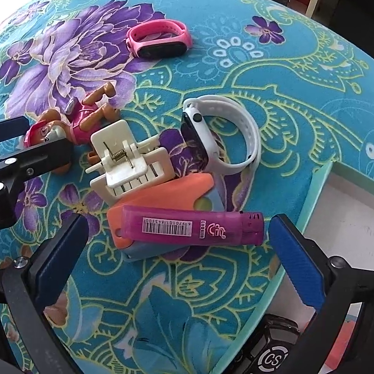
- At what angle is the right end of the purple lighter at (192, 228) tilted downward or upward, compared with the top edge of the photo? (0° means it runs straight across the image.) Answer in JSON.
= {"direction": "down", "degrees": 3}
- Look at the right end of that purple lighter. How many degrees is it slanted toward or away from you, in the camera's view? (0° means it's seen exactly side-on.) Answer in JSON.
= {"direction": "away", "degrees": 5}
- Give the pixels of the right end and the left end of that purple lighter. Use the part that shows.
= (264, 229) and (120, 221)
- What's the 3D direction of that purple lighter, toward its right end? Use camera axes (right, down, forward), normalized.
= x=1.00, y=0.07, z=0.04
